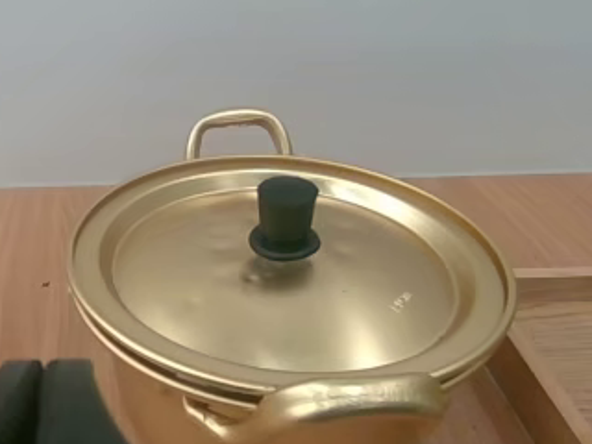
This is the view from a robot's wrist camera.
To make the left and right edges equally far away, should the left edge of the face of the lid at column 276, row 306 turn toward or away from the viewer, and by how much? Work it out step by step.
Normal (right, down, forward): [0.09, -0.86, -0.50]
Result: Turn it away from the viewer by 8°.
